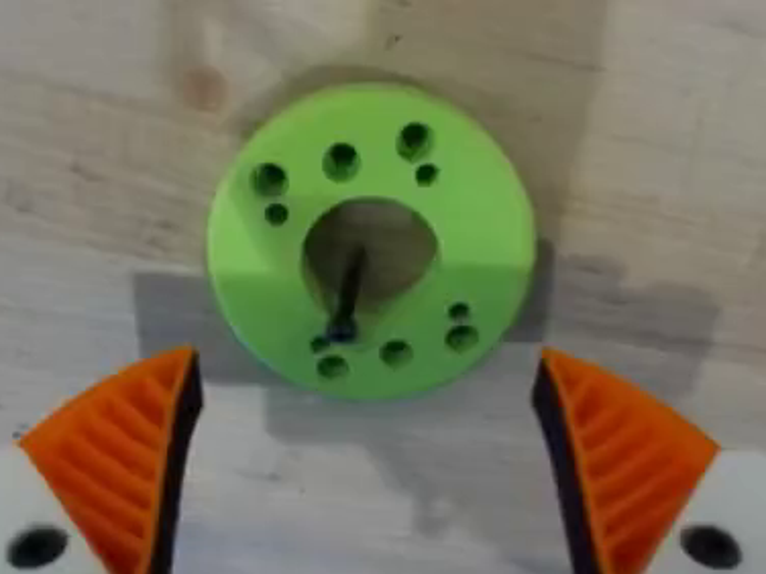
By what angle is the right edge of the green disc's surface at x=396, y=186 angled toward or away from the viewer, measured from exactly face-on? Away by 2°.
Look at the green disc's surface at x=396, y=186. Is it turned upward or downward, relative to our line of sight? Down.
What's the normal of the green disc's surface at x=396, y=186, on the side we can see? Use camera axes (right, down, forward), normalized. (0.01, 0.41, -0.91)
